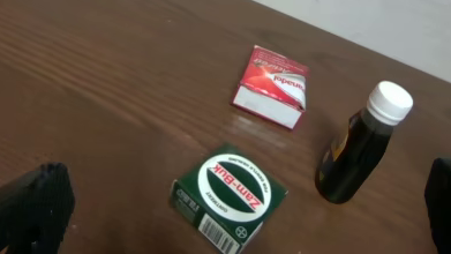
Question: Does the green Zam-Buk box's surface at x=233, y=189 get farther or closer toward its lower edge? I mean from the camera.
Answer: closer

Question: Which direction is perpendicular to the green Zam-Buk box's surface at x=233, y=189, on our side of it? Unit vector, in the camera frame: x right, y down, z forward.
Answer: [0.28, -0.67, -0.68]

